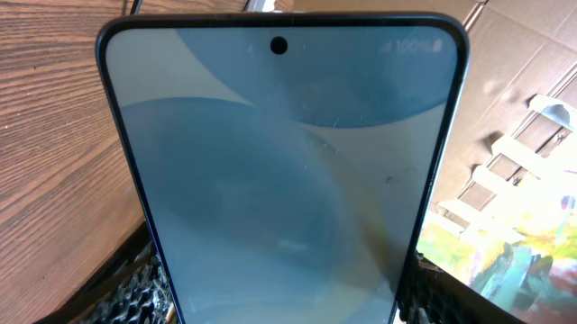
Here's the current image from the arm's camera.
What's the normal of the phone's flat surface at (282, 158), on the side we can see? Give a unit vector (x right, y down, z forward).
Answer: [-0.01, 0.47, -0.88]
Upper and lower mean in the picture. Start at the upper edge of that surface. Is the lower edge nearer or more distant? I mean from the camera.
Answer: More distant.
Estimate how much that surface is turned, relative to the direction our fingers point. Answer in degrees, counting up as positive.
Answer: -2
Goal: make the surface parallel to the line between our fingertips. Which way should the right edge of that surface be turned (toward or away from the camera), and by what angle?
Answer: 0 degrees.
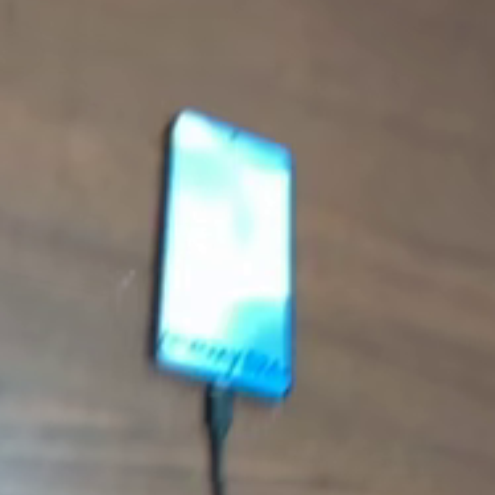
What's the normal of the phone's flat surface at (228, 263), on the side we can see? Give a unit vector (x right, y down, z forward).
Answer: [0.55, -0.50, -0.68]
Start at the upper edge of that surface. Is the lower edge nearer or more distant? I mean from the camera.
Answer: Nearer.
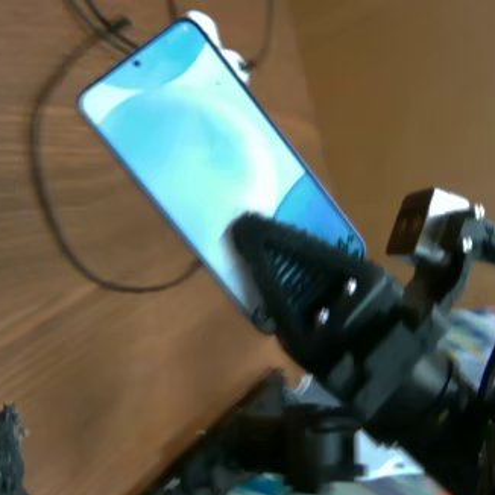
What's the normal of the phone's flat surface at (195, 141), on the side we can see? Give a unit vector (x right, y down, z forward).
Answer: [0.16, 0.00, -0.99]
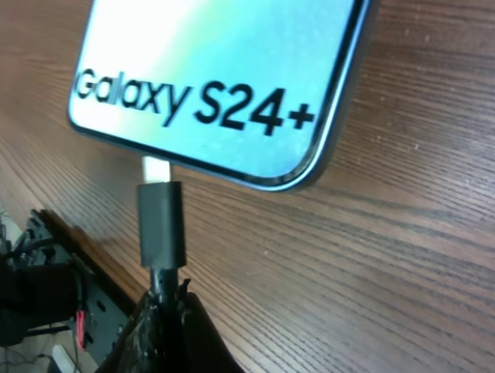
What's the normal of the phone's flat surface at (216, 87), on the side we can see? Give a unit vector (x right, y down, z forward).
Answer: [-0.40, -0.10, -0.91]
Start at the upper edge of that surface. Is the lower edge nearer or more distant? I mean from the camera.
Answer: Nearer.
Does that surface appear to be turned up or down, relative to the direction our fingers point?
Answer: Up.
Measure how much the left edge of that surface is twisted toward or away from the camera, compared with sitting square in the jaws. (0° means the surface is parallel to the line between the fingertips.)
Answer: Away by 35 degrees.
